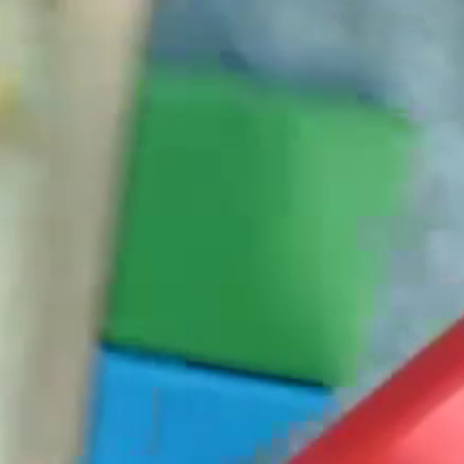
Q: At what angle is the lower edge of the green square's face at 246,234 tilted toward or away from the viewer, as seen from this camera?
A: away from the viewer by 15 deg
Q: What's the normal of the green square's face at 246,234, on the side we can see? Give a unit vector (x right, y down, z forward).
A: [0.06, 0.25, -0.97]
